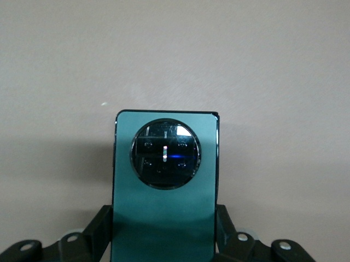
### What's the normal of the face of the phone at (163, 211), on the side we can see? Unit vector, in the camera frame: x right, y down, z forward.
[-0.02, -0.05, -1.00]

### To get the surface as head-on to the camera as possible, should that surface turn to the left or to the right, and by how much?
Turn it 4 degrees right.

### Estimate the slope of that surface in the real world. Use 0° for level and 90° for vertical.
7 degrees.

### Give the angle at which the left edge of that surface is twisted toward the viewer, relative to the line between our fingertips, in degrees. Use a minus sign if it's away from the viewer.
0

